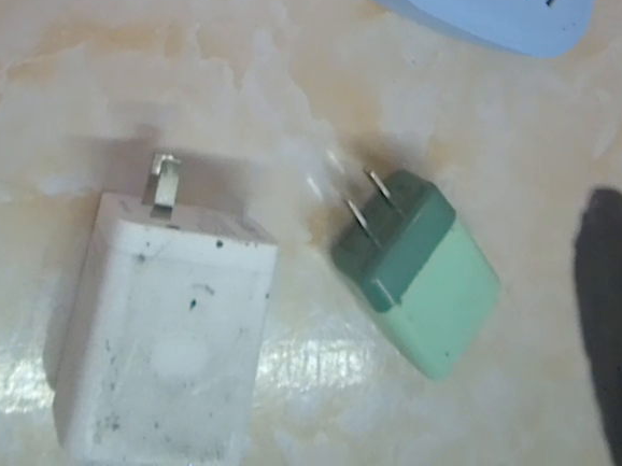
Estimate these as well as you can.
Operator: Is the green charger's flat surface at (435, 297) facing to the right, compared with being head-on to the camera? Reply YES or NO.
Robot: YES
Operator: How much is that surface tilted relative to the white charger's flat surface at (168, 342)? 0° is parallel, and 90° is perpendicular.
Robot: 3 degrees.
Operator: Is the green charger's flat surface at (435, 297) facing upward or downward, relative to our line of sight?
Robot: Down.
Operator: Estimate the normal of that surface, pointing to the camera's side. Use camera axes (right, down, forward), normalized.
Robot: [0.45, 0.31, -0.84]
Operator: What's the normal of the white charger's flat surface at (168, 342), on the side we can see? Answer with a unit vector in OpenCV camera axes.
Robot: [0.42, 0.27, -0.87]
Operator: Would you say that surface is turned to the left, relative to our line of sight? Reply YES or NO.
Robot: NO
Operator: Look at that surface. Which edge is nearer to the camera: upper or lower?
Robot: Upper.
